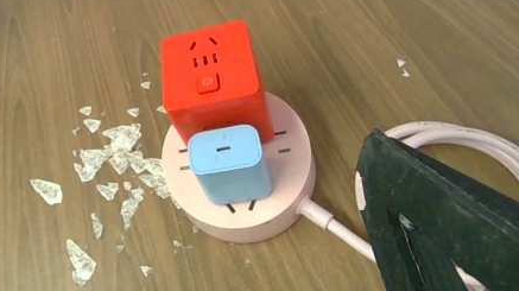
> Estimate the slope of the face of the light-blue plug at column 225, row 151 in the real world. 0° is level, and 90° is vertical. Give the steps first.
Normal (right, down, forward): [-0.15, -0.44, -0.89]
Up: [-0.14, -0.42, -0.89]
Result: 1°
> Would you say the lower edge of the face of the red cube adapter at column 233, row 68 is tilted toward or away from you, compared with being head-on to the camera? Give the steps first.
Normal (right, down, forward): [-0.16, -0.43, -0.89]
Result: toward me
